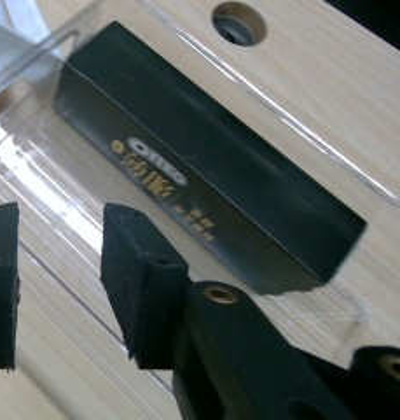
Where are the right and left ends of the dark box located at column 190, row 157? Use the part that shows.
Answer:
column 330, row 279 and column 72, row 54
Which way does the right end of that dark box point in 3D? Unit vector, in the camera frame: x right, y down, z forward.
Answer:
(0.71, 0.69, 0.14)
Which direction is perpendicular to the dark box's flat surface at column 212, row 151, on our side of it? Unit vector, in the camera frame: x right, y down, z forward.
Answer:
(0.45, -0.29, -0.84)
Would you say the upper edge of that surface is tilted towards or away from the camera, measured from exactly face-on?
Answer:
Away from the camera.
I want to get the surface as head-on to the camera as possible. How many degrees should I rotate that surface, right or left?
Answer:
Turn it left by 30 degrees.
